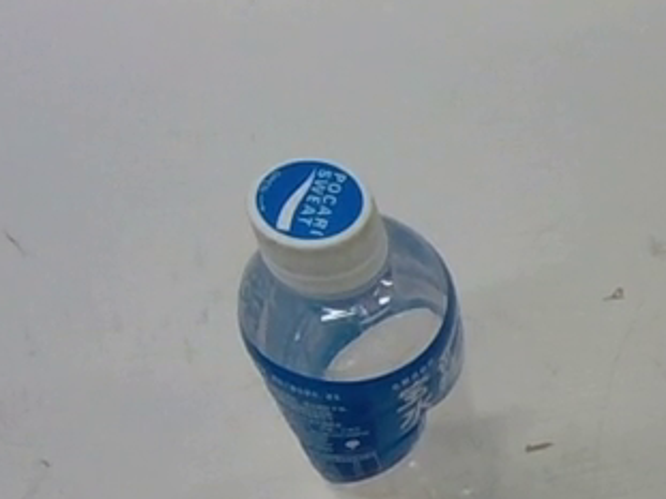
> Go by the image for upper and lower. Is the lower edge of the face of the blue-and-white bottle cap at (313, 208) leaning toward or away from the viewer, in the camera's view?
toward
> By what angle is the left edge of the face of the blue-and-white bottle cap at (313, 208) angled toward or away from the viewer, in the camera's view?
11 degrees away
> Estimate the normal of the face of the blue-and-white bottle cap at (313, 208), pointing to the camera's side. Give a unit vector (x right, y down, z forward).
x=-0.15, y=-0.53, z=-0.83
